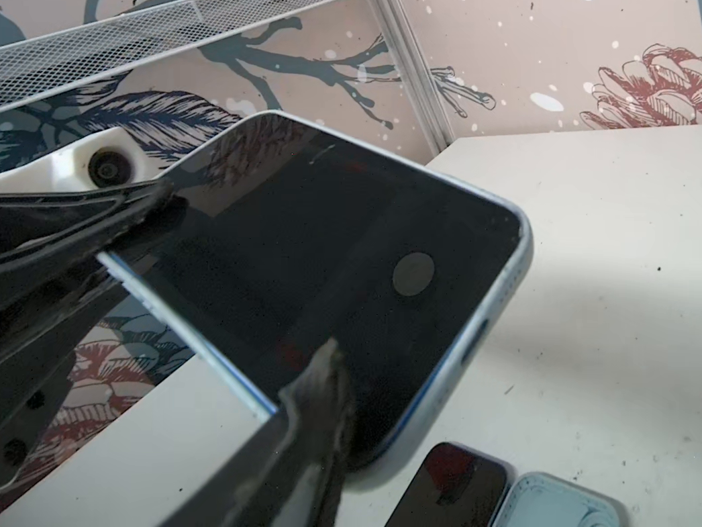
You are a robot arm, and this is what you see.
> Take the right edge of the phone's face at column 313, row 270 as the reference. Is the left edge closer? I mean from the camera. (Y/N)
N
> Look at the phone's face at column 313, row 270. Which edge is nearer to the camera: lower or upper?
Lower.
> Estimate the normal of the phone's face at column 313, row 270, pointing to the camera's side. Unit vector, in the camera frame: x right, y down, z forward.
x=-0.50, y=-0.58, z=-0.64
